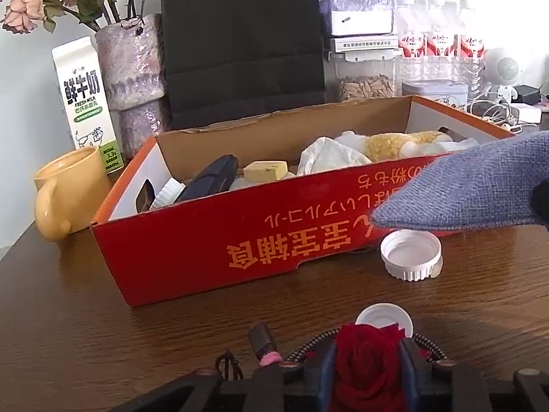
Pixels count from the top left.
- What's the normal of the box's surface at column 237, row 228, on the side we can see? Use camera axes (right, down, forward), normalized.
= x=0.11, y=0.46, z=-0.88
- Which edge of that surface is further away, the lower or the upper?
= Lower.
